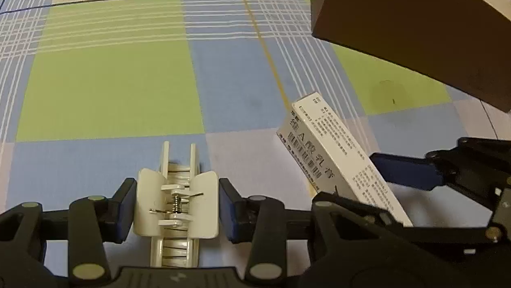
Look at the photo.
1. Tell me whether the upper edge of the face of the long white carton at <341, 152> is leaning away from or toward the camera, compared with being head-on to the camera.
away
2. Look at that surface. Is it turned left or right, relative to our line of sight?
right
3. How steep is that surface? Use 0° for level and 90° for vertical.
4°
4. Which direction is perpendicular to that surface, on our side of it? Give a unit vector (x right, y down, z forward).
[0.16, -0.44, -0.88]
